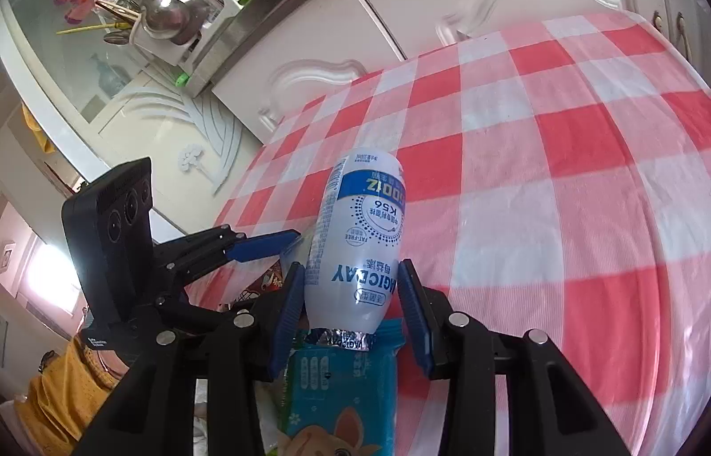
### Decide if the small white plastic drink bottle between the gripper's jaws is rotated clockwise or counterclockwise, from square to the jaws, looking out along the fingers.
Clockwise.

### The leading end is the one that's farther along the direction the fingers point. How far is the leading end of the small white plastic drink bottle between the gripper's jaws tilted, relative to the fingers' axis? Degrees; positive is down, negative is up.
-45

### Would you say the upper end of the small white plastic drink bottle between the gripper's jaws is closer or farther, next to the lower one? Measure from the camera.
Farther.

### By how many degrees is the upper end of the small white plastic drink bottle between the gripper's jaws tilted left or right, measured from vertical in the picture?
Right by 11°.

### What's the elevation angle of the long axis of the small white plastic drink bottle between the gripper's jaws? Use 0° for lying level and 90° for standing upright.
5°.

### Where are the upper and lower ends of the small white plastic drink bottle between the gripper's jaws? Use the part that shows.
(375, 148) and (338, 334)

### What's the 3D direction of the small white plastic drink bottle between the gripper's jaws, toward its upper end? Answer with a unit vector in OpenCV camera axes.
(0.18, -0.89, 0.41)

